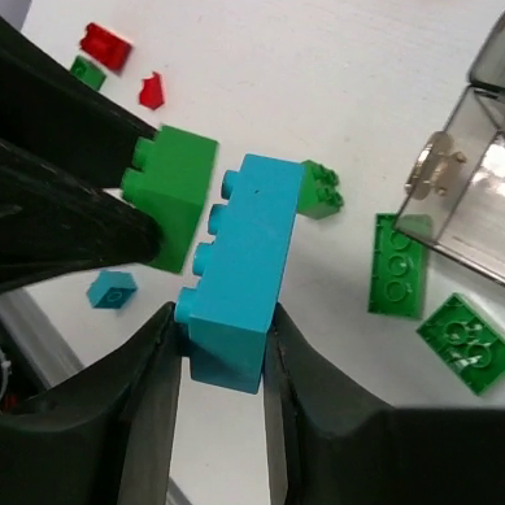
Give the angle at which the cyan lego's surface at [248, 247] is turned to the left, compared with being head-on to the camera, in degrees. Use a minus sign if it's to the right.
-4

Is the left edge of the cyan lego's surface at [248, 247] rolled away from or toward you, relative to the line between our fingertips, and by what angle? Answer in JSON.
{"direction": "toward", "degrees": 2}

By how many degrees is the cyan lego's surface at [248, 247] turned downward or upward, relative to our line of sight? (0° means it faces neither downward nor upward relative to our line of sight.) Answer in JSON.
{"direction": "up", "degrees": 42}

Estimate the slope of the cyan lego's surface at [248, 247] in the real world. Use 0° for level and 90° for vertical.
51 deg.

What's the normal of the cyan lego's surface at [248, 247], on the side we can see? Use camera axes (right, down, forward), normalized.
[0.05, -0.66, -0.75]

